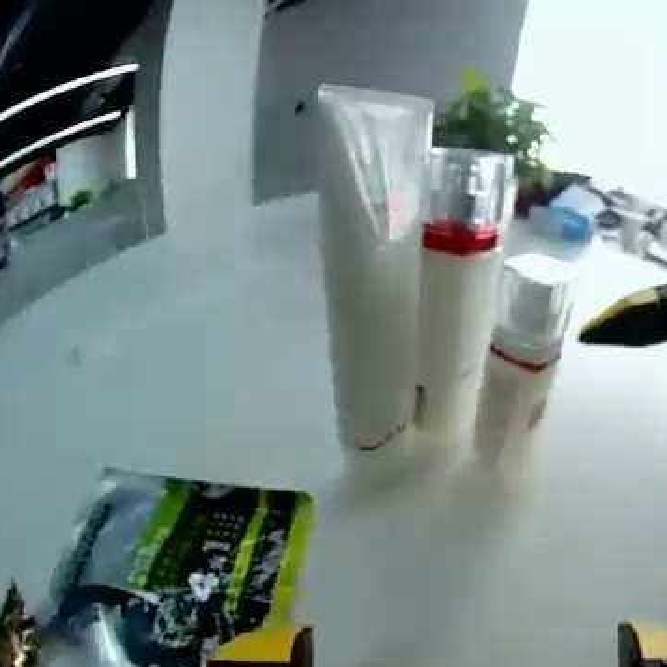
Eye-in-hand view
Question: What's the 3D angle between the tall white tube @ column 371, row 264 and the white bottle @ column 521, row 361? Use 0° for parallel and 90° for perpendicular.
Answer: 3°

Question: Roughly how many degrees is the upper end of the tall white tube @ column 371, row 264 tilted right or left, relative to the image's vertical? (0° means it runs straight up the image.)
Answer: 1° right

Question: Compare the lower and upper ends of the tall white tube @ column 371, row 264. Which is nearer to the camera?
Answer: the upper end

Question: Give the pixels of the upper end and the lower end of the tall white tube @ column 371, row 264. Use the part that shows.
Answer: column 380, row 84 and column 376, row 450

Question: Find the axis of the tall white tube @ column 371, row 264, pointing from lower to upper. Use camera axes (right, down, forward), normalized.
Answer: x=-0.08, y=-0.90, z=-0.42

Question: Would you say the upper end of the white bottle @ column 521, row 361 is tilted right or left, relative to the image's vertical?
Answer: right

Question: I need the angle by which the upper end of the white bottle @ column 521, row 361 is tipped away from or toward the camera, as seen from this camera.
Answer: 27° toward the camera

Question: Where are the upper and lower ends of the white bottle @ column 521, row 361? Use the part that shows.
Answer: column 546, row 256 and column 493, row 466

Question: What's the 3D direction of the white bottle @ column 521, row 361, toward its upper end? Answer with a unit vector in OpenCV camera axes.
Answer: x=-0.03, y=-0.92, z=-0.40

